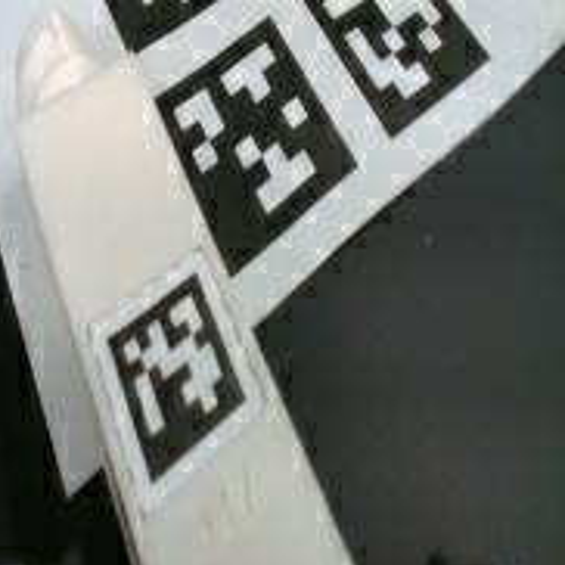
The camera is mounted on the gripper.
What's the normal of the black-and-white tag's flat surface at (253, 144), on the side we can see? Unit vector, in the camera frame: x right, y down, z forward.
(0.13, -0.61, -0.78)
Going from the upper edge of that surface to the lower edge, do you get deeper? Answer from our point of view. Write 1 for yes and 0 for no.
0
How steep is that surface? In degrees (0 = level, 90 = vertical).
0°.
